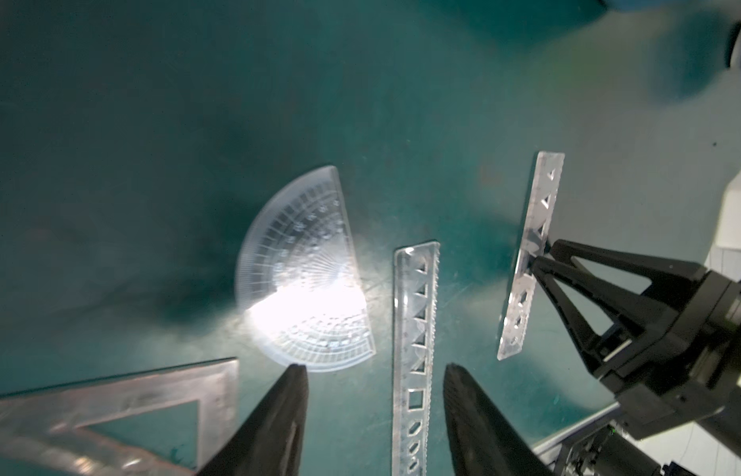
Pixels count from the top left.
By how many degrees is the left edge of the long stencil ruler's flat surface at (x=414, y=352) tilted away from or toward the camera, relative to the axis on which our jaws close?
28 degrees toward the camera
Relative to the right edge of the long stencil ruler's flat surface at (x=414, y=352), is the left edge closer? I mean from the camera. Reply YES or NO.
YES
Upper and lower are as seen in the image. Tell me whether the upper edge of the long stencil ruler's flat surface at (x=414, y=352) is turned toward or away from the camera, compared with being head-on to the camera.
toward the camera
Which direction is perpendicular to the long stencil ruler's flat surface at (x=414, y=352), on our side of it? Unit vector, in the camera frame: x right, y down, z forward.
x=0.44, y=0.27, z=-0.85
